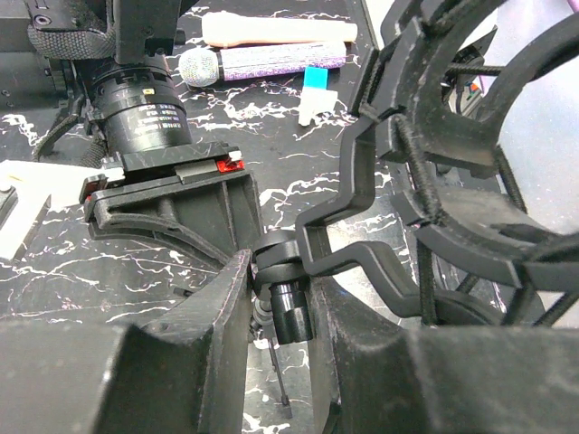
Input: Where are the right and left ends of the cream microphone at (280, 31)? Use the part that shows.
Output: (357, 33) and (202, 29)
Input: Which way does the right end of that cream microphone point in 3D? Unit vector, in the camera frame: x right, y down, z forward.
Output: x=0.98, y=-0.06, z=0.18
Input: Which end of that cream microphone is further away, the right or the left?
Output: Right.
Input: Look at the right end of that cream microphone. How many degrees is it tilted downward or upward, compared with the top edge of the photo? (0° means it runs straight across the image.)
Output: Down by 1°.
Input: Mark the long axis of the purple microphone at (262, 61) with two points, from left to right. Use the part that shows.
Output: (179, 71) and (345, 52)
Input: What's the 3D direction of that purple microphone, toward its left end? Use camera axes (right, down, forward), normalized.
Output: x=-0.95, y=0.21, z=-0.24
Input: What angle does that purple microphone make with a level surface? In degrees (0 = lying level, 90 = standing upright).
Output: 3°.
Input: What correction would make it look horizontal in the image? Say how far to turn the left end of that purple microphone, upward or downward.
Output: Turn it up by 7°.
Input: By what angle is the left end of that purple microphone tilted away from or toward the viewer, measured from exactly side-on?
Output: Toward by 14°.
